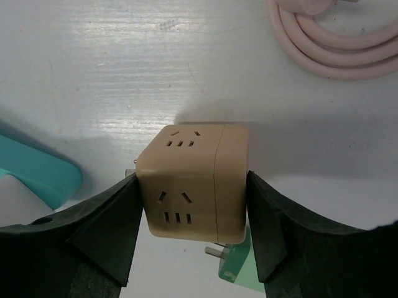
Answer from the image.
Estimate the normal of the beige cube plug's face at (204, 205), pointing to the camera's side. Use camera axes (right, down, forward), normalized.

(-0.17, 0.43, -0.89)

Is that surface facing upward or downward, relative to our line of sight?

downward

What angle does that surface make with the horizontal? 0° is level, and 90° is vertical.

4°

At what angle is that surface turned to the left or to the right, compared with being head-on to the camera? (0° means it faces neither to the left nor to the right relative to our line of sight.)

11° to the left

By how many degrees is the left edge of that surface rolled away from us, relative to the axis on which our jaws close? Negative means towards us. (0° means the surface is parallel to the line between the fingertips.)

8

